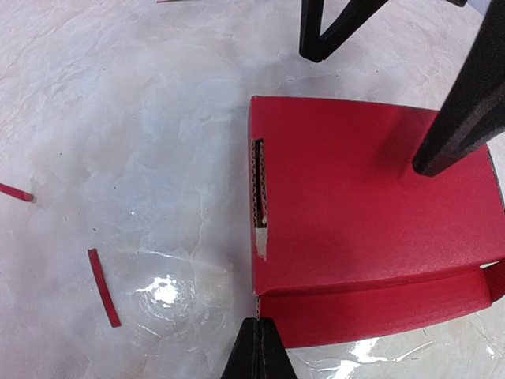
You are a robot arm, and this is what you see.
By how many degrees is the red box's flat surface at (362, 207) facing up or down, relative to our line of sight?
Up by 19 degrees.
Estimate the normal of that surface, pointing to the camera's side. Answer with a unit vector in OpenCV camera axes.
(0.01, -0.36, -0.93)
